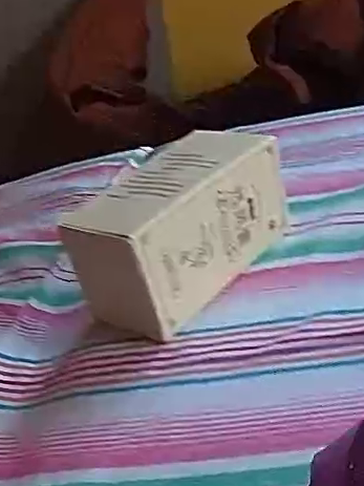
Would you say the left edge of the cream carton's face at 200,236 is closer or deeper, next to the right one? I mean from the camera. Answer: closer
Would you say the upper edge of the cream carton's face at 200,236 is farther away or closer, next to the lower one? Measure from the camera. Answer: closer
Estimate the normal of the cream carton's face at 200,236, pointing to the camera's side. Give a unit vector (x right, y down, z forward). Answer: x=0.72, y=0.18, z=-0.67
